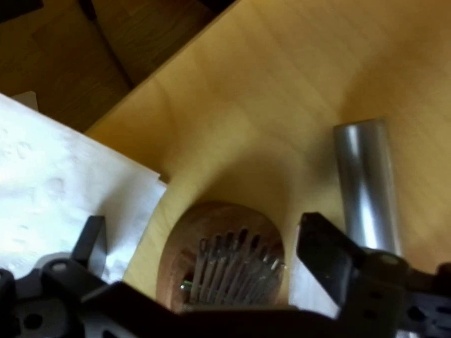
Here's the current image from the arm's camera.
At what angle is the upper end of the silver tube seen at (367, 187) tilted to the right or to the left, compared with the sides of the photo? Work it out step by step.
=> Ends: upper (361, 121); lower (374, 255)
Result: 6° left.
